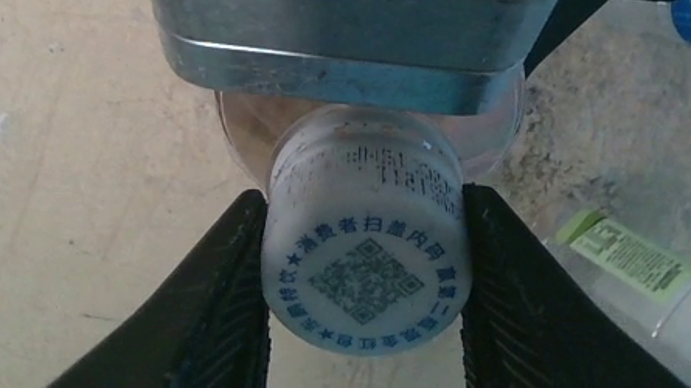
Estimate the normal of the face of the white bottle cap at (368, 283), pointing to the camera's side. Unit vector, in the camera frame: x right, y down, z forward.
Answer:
(0.03, 0.61, -0.79)
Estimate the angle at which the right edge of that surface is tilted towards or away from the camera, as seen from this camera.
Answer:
5° away from the camera.
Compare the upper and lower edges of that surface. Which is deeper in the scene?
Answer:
The lower edge.
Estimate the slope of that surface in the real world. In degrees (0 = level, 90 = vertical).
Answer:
25°.
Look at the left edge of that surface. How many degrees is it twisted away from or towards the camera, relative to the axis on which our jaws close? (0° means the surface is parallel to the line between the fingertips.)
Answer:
4° towards the camera.
